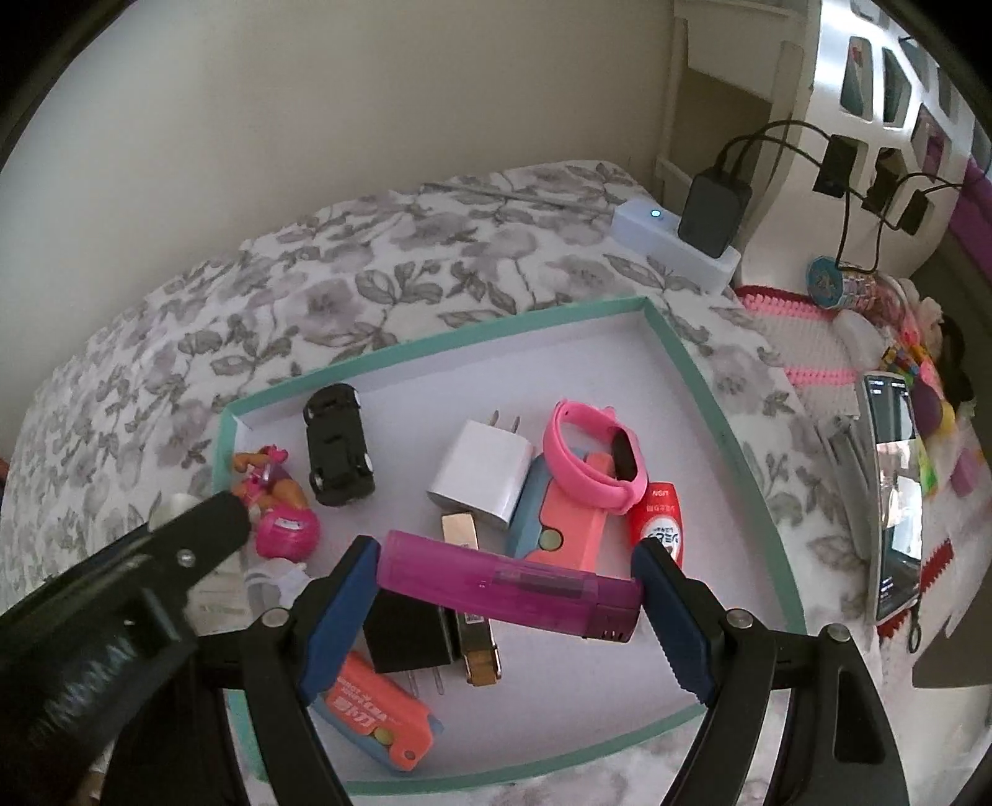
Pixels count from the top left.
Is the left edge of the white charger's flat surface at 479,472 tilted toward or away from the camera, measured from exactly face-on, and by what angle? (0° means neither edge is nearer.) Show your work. Normal (right, down, forward): (-0.02, -0.53, -0.85)
Result: away by 4 degrees
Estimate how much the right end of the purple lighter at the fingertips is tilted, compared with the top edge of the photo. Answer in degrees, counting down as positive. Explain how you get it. Ends: right 638,615; left 380,554
Result: 13
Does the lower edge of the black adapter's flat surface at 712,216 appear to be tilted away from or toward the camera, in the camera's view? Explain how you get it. Normal (right, down, forward): (-0.66, 0.68, -0.32)
Result: away
